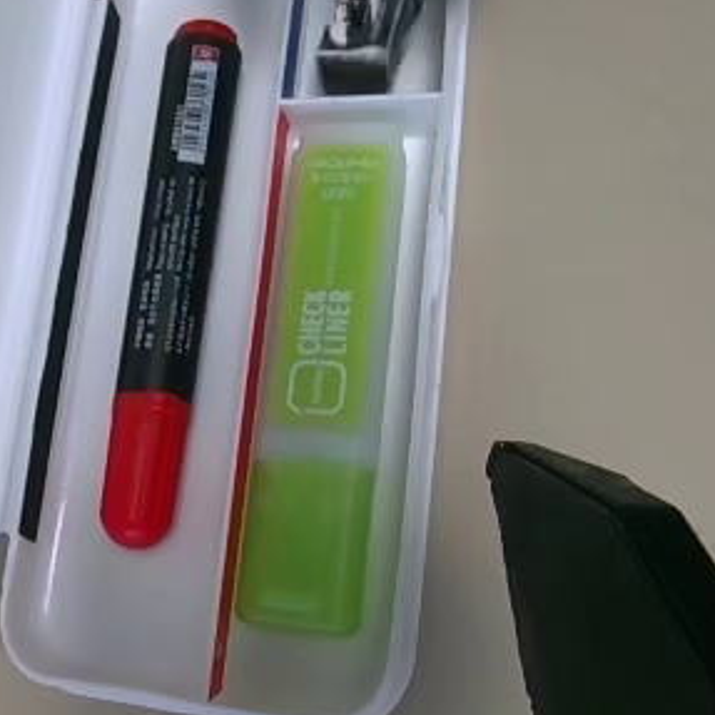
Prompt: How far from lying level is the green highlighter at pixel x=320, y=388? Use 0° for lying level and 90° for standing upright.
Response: 1 degree

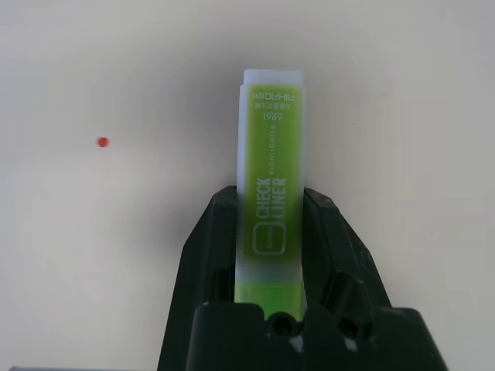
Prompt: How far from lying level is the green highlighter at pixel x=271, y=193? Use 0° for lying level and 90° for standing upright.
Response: 1 degree

